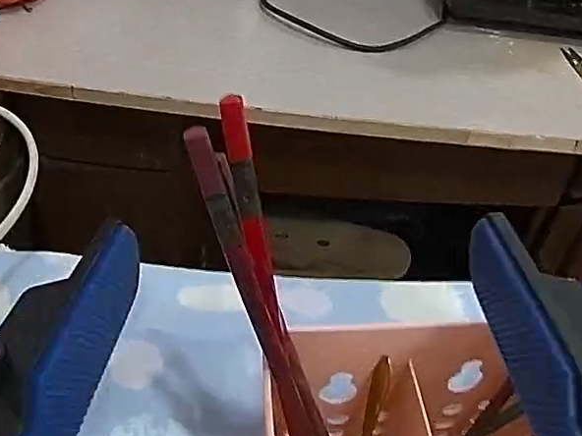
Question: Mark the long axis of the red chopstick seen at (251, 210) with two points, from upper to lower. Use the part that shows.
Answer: (228, 95) and (276, 325)

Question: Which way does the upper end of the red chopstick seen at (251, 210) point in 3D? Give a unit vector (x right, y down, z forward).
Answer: x=-0.18, y=-0.93, z=-0.33

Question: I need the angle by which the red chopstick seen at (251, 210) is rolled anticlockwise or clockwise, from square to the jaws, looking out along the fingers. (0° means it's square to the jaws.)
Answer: 11 degrees anticlockwise

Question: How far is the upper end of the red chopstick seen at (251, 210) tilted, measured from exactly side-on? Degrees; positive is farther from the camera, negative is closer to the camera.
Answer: -19

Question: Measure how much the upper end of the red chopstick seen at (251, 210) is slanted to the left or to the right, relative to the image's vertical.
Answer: 12 degrees left

